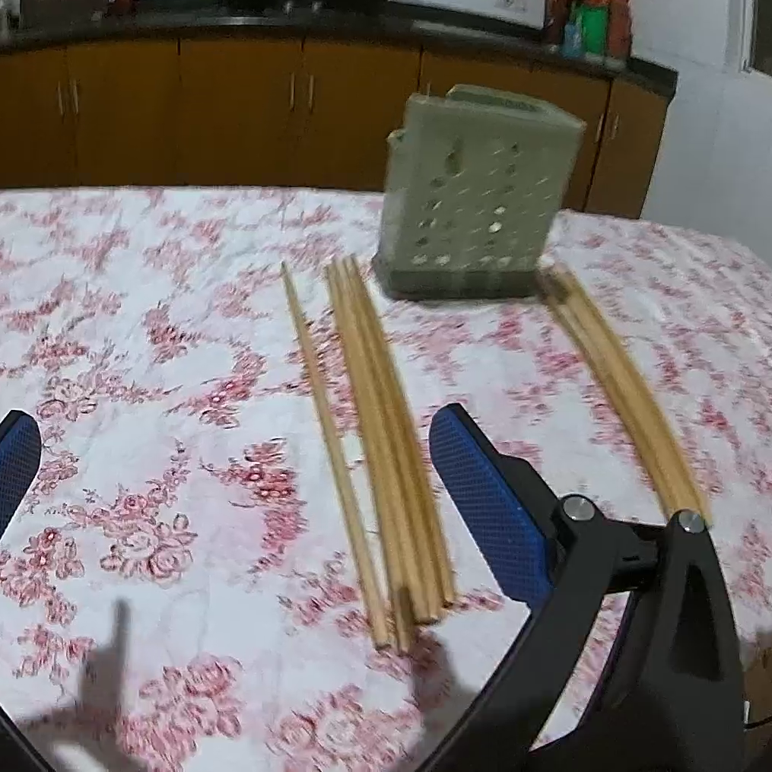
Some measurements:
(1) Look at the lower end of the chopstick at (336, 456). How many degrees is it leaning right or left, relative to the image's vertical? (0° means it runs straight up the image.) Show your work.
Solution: Ends: lower (382, 646); upper (282, 264)
Result: 15 degrees right
